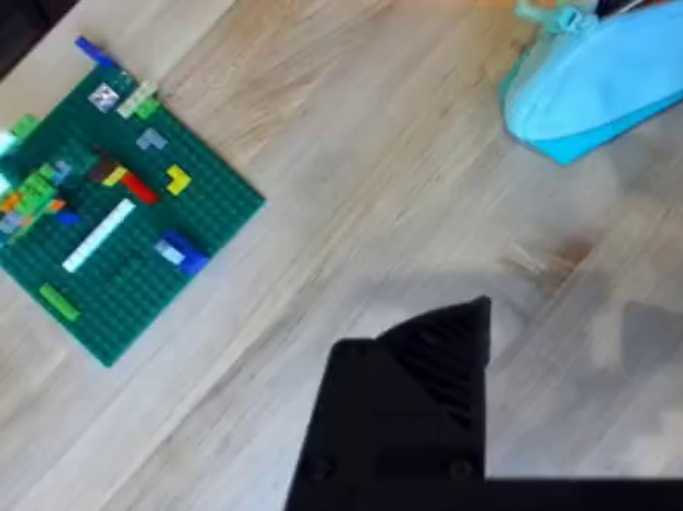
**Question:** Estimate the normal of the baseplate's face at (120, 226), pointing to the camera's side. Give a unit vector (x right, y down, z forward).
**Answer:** x=-0.25, y=-0.14, z=-0.96

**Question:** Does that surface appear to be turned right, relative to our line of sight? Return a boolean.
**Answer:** false

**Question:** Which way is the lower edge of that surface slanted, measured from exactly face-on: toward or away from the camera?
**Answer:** toward the camera

